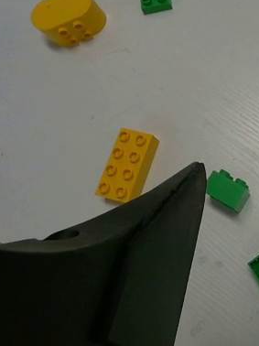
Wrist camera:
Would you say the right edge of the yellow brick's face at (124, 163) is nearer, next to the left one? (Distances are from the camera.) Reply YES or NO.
YES

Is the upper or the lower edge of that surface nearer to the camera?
lower

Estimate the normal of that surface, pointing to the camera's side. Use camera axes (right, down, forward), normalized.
[-0.41, -0.21, -0.89]

